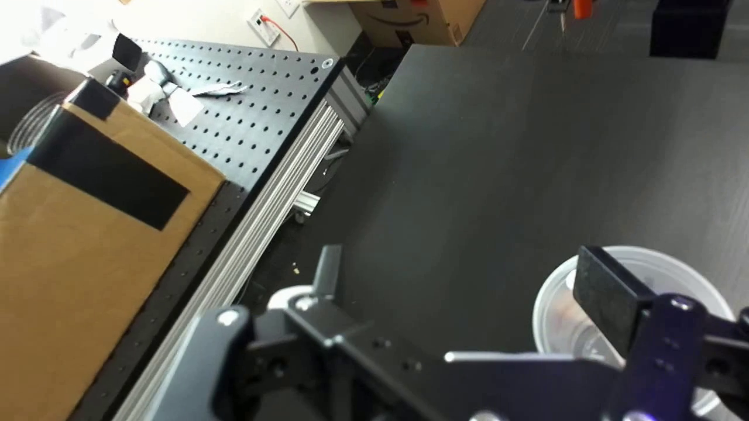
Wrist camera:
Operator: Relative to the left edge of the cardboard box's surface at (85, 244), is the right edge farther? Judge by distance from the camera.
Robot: Yes
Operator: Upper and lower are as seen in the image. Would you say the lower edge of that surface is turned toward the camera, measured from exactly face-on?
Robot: No
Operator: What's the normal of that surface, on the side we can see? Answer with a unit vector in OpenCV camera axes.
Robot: [0.79, 0.32, -0.52]
